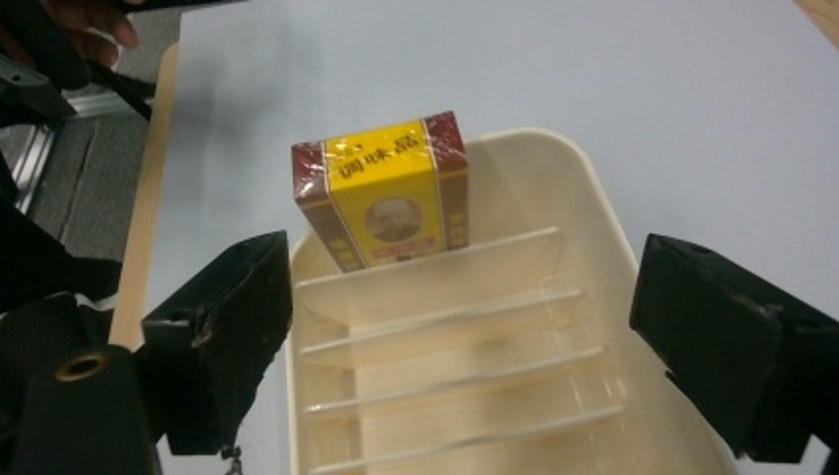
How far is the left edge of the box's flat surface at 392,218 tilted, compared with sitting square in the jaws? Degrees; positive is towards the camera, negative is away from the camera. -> 11
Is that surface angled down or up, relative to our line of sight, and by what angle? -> down by 57°
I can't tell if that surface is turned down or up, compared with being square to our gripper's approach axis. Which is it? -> down
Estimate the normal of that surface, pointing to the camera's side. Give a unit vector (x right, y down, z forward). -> (0.18, 0.85, -0.50)
